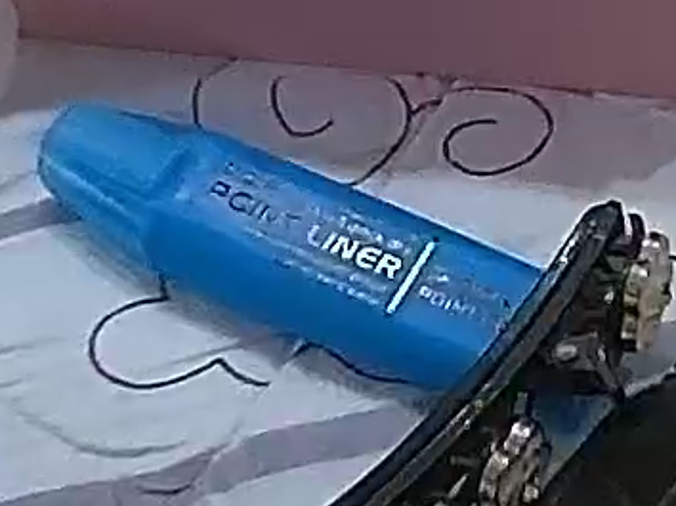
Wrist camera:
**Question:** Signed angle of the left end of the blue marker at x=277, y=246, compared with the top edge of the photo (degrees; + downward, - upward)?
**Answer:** -24

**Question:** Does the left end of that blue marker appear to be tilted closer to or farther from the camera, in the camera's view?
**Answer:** farther

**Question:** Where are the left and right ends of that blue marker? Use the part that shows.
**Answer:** x=45, y=137 and x=513, y=347

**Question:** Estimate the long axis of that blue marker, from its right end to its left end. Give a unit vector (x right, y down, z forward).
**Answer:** x=-0.84, y=-0.36, z=0.40

